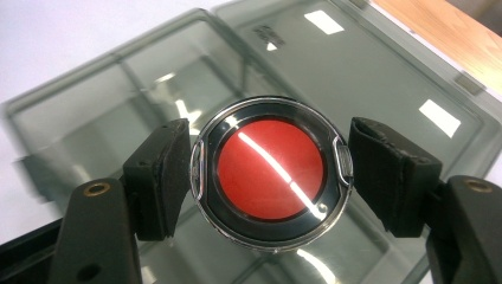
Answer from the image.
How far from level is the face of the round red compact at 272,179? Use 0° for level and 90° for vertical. 9°
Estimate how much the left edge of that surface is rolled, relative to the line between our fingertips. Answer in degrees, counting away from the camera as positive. 0
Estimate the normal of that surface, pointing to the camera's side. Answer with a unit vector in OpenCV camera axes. x=0.00, y=-0.26, z=-0.97
